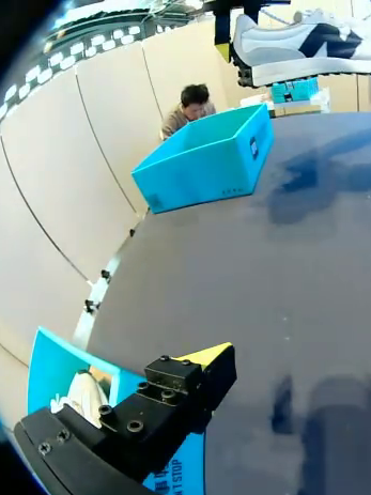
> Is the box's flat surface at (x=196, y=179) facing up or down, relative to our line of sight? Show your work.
Normal (right, down, forward): x=-0.32, y=0.76, z=-0.57
Result: down
